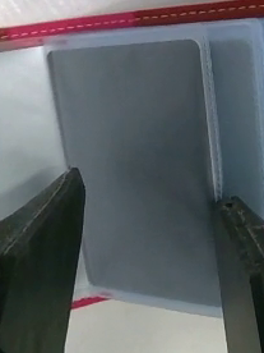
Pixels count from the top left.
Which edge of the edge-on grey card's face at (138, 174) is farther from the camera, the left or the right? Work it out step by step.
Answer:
Normal (right, down, forward): x=-0.49, y=0.31, z=-0.81
Result: left
